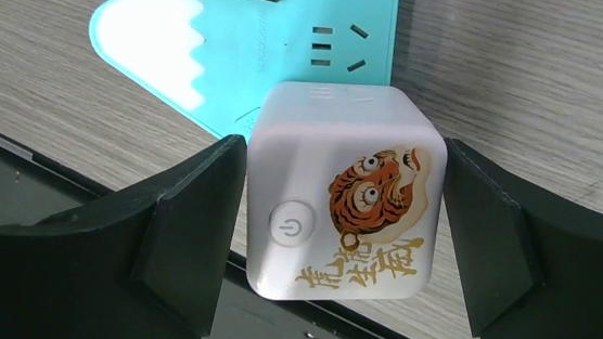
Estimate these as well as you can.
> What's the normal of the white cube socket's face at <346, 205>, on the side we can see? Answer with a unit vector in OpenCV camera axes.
x=-0.01, y=0.38, z=-0.93
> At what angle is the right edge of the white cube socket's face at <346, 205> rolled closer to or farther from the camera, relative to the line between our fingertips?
5 deg farther
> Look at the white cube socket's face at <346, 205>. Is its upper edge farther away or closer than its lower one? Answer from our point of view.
closer
